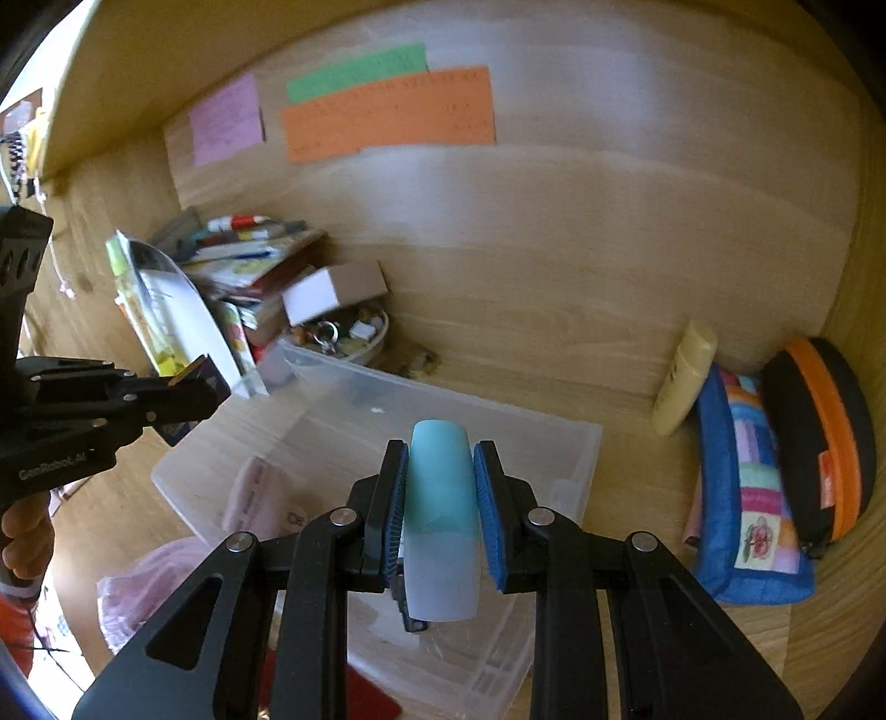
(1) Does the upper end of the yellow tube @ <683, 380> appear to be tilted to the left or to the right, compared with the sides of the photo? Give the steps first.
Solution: Ends: upper <706, 325>; lower <656, 434>
Result: right
